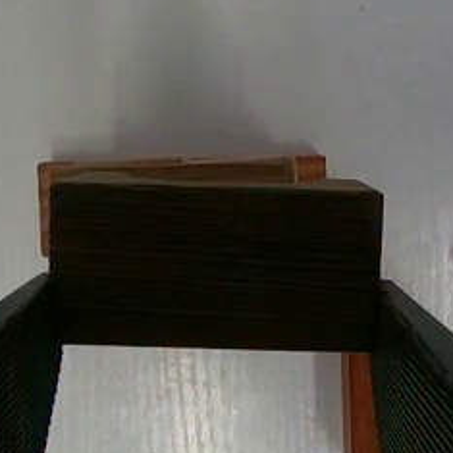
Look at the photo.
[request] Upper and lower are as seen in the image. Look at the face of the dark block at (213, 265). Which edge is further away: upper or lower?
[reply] lower
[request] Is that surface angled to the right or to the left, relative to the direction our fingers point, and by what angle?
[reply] 0°
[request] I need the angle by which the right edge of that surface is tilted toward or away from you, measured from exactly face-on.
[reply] 3° toward
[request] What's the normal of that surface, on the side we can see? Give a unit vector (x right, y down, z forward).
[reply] (-0.03, 0.11, -0.99)
